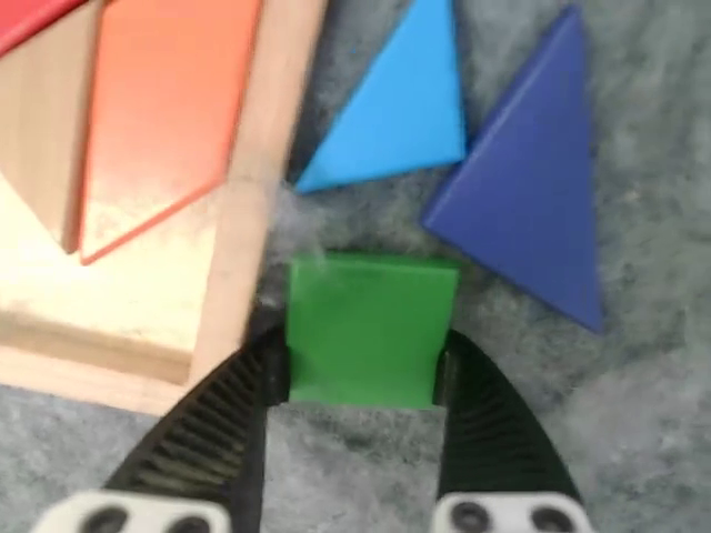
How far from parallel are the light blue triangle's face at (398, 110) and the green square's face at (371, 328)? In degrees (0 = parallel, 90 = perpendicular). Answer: 1 degree
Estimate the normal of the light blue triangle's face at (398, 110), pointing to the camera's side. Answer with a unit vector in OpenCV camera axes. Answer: (-0.03, 0.37, -0.93)
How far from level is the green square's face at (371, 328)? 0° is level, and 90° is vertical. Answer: 1 degree
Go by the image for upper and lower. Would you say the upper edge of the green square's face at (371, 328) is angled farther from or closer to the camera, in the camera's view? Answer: closer
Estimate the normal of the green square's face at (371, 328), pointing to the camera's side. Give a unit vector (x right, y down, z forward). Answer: (-0.01, 0.36, -0.93)
